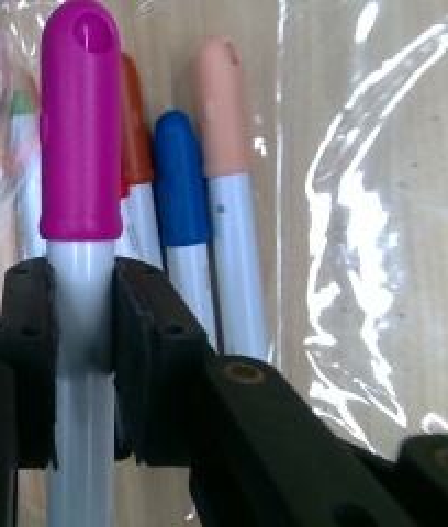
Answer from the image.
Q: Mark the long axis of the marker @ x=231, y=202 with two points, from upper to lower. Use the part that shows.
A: x=214, y=37 and x=246, y=359
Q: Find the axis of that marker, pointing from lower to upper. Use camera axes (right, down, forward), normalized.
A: x=-0.09, y=-0.98, z=-0.15
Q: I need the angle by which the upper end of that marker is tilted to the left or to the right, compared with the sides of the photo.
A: To the left by 6 degrees.
